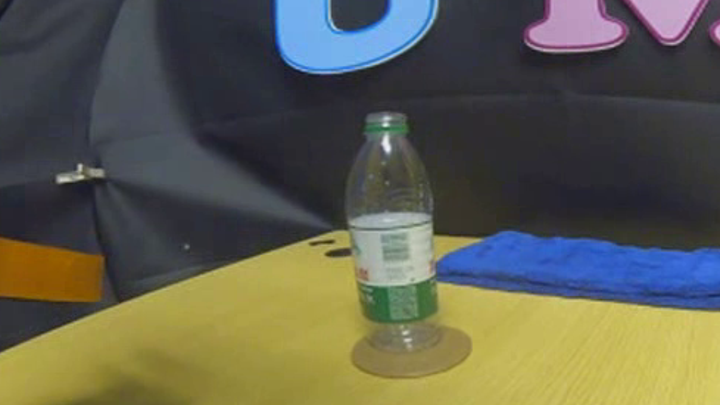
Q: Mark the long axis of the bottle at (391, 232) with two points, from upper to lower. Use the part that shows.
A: (378, 112) and (412, 350)
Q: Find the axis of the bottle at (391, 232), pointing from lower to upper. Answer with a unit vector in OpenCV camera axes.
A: [-0.13, -0.99, -0.03]
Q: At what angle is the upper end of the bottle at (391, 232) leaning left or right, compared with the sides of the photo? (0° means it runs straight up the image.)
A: 8 degrees left.
